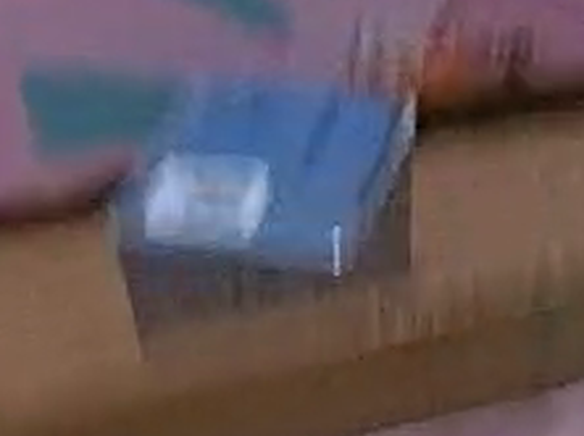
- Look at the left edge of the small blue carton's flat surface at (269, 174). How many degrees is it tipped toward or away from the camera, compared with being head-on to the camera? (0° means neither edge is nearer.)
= Away by 7 degrees
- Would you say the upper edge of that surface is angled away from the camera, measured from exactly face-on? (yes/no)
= Yes
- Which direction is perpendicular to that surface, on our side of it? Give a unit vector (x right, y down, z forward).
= (-0.07, -0.73, -0.68)
